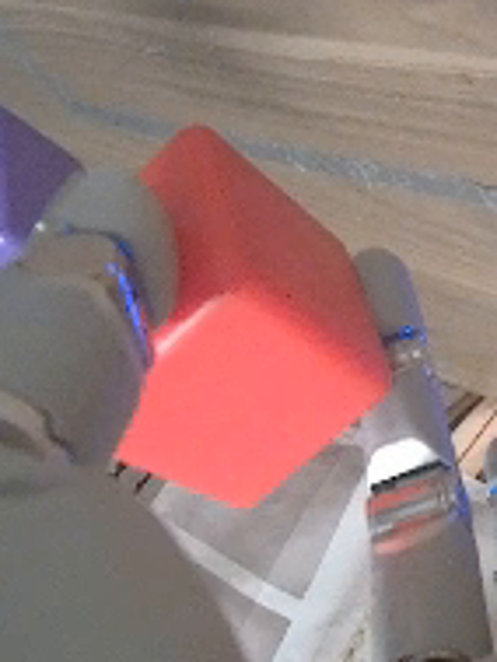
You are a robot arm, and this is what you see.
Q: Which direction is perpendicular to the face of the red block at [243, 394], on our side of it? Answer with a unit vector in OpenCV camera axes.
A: x=0.16, y=0.62, z=-0.77
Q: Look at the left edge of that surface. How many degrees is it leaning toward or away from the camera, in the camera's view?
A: 12 degrees toward the camera
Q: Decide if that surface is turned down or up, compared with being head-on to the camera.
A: down
